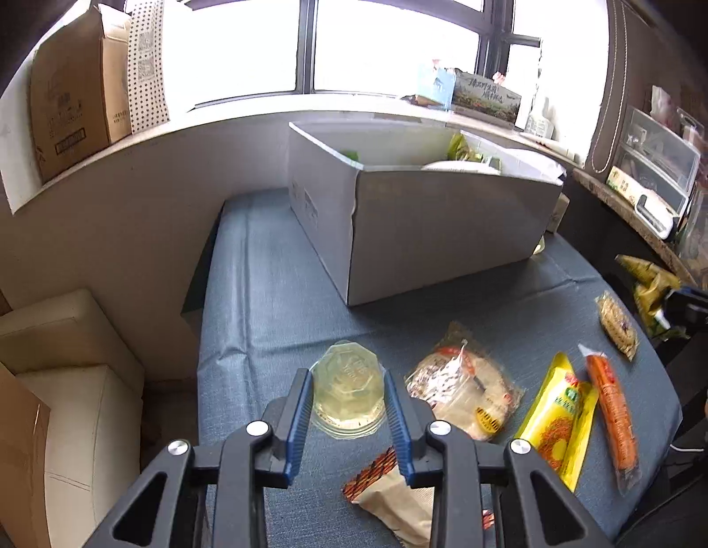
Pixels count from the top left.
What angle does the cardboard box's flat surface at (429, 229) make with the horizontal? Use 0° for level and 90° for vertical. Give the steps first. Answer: Normal (right, down, forward): (0.39, 0.62, -0.68)
Up: (0.08, -0.76, -0.64)
Result: 90 degrees
